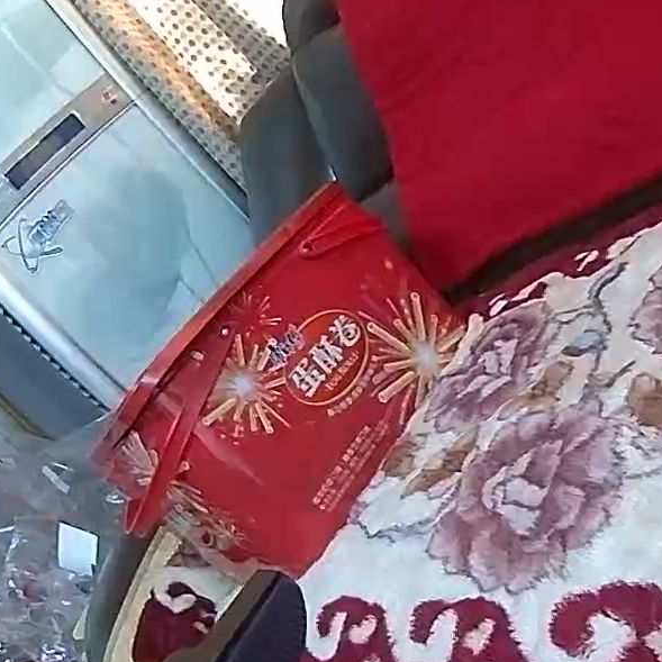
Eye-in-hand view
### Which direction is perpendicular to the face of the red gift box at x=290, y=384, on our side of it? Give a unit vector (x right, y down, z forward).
(0.38, -0.20, -0.90)

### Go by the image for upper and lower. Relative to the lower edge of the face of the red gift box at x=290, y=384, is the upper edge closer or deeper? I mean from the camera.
deeper

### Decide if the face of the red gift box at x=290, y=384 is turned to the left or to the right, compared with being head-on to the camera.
right

